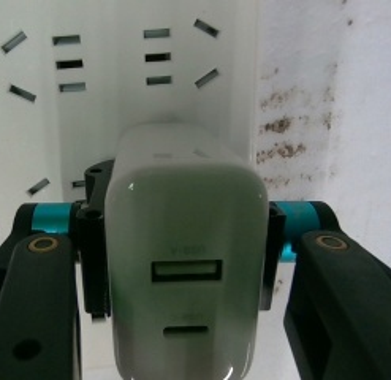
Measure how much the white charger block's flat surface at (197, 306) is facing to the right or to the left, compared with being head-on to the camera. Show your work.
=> Normal (right, down, forward): (0.20, 0.28, -0.94)
Result: to the right by 13 degrees
